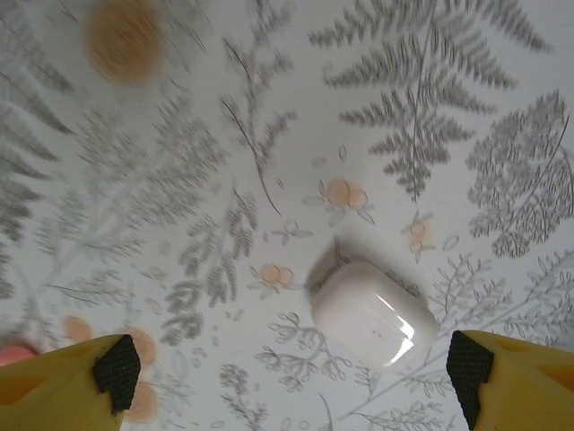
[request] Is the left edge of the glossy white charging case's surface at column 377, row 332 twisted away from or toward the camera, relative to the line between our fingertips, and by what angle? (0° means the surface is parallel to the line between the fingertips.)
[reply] 8 degrees away
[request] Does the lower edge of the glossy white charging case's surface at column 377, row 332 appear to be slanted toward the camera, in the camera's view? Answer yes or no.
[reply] no
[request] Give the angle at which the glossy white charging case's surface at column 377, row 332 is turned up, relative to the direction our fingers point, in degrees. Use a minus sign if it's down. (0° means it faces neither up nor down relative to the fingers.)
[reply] 3
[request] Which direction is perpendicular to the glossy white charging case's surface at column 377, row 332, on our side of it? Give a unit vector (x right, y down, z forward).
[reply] x=-0.14, y=0.38, z=-0.91
